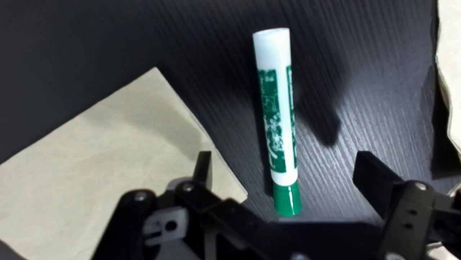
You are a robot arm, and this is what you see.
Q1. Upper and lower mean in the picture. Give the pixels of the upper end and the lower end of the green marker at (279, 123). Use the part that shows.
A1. (269, 29) and (288, 216)

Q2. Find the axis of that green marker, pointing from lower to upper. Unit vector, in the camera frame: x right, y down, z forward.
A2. x=-0.17, y=-0.88, z=-0.44

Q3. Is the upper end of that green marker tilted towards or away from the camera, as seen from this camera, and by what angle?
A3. towards the camera by 30 degrees

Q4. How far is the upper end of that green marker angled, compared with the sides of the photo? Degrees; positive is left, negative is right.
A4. 6

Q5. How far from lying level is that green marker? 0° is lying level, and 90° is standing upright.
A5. 3 degrees

